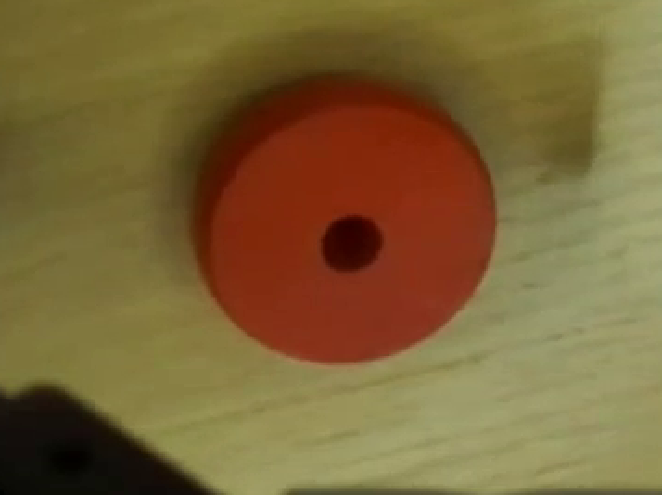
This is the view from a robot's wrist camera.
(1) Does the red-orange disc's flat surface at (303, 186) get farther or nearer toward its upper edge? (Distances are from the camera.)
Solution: Nearer
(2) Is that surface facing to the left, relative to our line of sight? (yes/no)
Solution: No
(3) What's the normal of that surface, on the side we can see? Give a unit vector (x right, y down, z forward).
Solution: [0.23, 0.46, -0.86]
